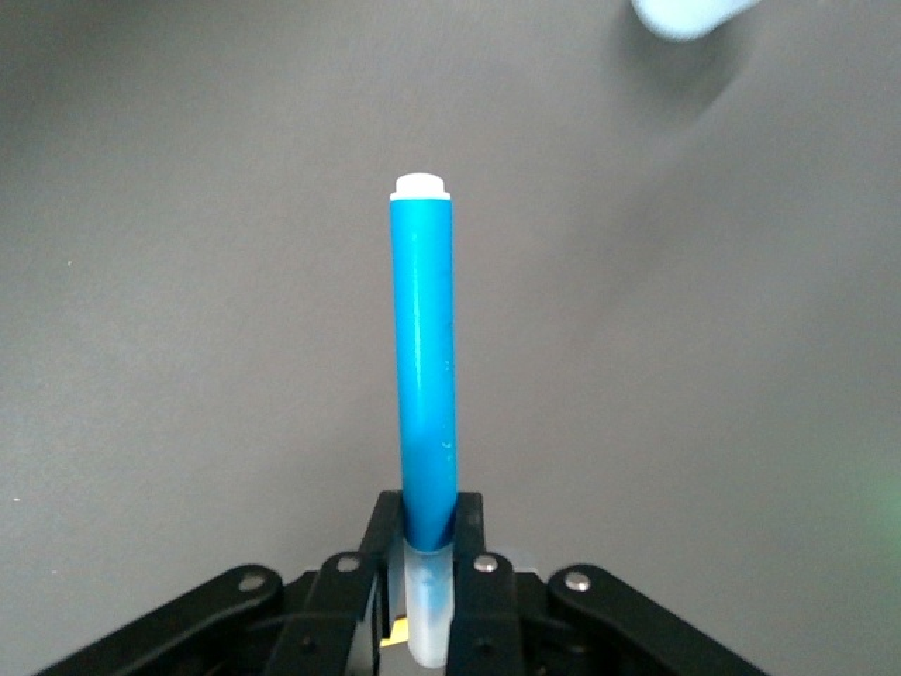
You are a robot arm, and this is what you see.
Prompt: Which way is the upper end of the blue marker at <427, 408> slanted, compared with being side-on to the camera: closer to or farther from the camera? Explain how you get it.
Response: Ends: upper <424, 173>; lower <430, 667>
Axis, lower to upper (right, down, forward): (0.00, -0.98, -0.22)
Result: closer to the camera

